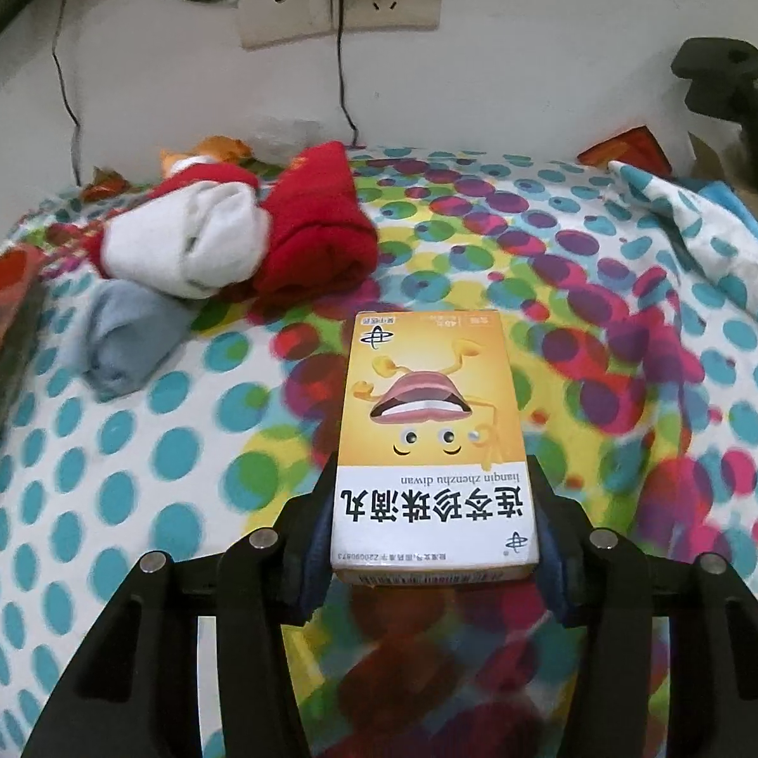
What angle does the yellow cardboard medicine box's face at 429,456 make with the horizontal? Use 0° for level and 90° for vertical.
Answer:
2°.
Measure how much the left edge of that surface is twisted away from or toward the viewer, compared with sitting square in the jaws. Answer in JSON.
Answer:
{"direction": "away", "degrees": 1}
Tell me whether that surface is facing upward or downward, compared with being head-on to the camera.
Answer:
Up.
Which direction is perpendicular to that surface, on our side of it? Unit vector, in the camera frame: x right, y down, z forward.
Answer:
x=-0.13, y=-0.59, z=-0.80
